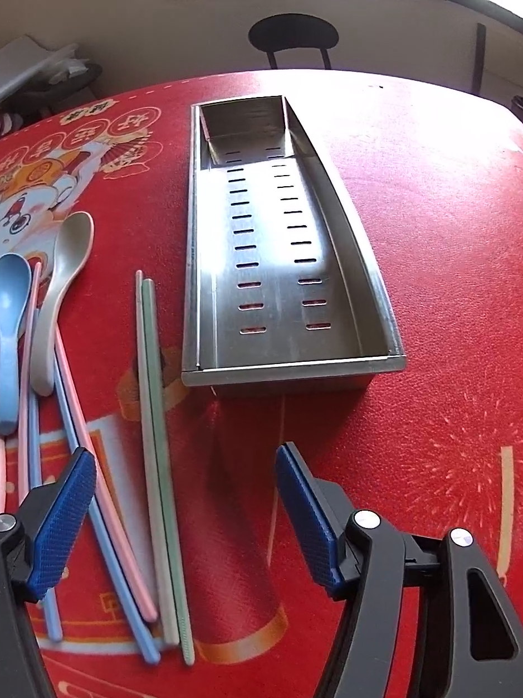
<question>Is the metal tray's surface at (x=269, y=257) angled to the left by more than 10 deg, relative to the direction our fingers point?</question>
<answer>yes</answer>
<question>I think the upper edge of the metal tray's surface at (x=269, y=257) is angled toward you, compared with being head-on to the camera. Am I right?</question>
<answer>no</answer>
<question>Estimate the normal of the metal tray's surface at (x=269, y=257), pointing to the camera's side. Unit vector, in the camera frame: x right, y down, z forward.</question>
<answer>x=-0.04, y=-0.45, z=-0.89</answer>
